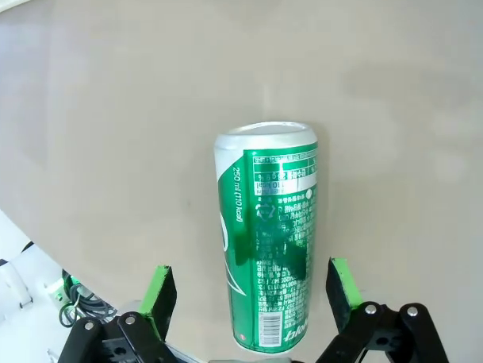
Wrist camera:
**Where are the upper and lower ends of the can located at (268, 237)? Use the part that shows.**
(265, 122) and (267, 353)

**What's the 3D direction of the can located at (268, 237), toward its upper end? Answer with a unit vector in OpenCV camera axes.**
x=-0.05, y=-0.97, z=-0.25

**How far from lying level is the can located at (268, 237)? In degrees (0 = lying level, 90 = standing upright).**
2 degrees

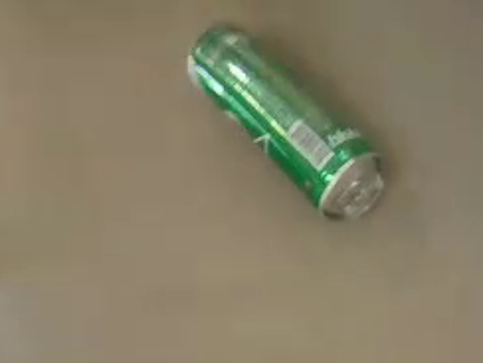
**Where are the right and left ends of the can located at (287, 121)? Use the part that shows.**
(369, 209) and (198, 40)

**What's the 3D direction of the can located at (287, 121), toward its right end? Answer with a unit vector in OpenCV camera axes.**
x=0.60, y=0.65, z=-0.46

